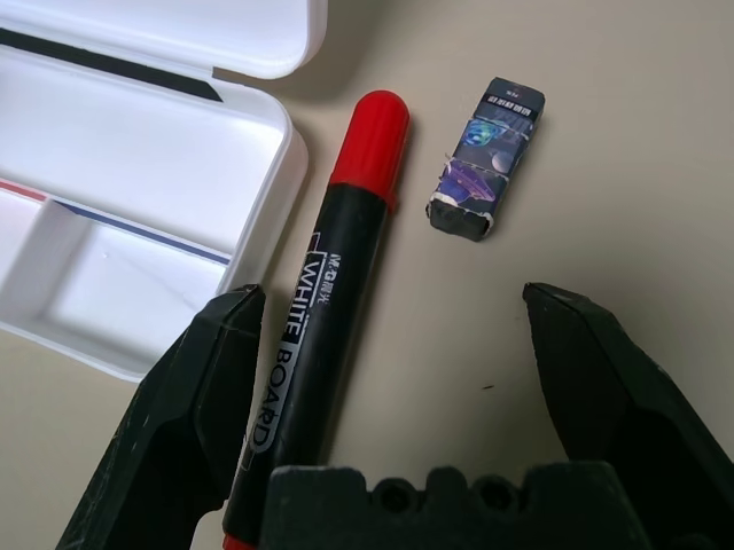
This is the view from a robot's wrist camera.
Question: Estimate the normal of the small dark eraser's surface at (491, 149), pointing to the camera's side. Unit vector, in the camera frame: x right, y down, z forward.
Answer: (-0.06, -0.24, -0.97)

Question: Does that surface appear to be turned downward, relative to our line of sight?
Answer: No.

